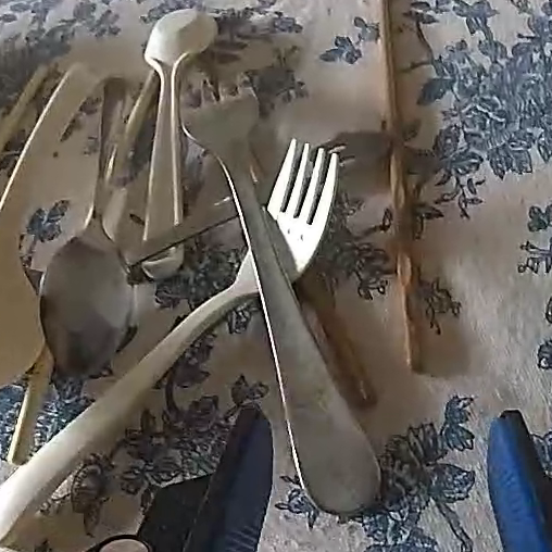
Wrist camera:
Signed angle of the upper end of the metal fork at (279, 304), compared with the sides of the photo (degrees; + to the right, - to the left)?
-18
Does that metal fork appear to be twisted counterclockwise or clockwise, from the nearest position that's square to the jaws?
counterclockwise
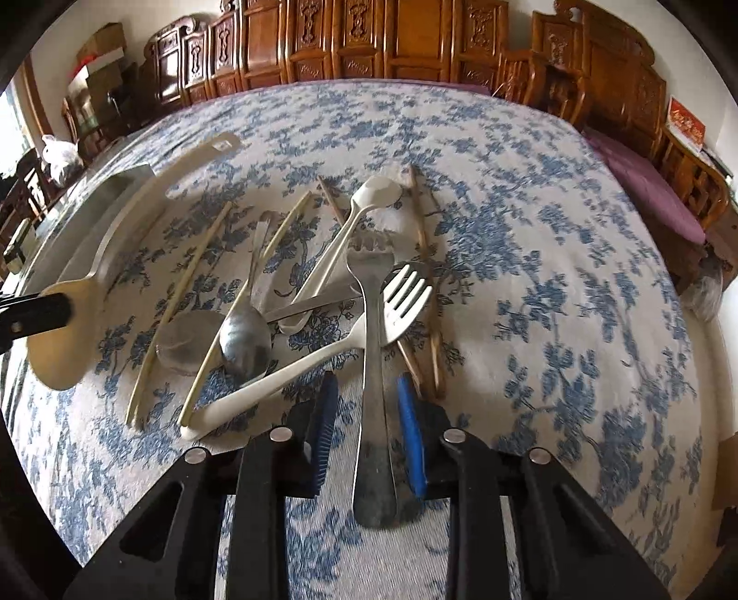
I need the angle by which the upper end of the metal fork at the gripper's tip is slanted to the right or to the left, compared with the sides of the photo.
1° to the left
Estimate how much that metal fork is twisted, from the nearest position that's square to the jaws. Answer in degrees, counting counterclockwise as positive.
0
